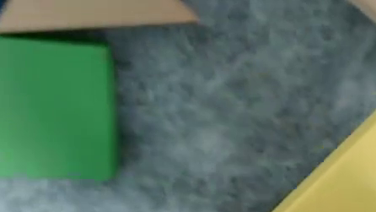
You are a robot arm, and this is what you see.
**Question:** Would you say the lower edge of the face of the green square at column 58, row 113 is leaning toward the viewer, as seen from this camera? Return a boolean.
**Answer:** false

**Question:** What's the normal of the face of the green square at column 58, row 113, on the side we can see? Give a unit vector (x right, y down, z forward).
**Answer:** x=-0.02, y=0.23, z=-0.97

